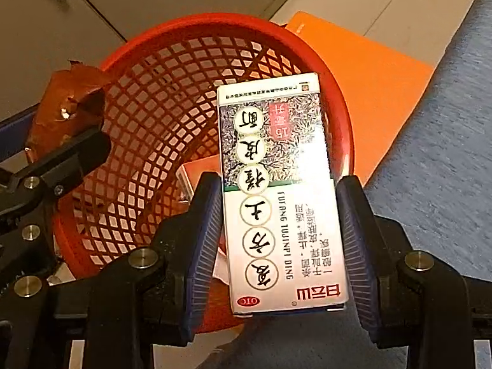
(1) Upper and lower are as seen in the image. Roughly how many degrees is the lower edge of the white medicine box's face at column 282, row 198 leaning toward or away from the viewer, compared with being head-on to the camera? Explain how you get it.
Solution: Normal (right, down, forward): [-0.19, -0.20, -0.96]
Result: toward the viewer by 9°
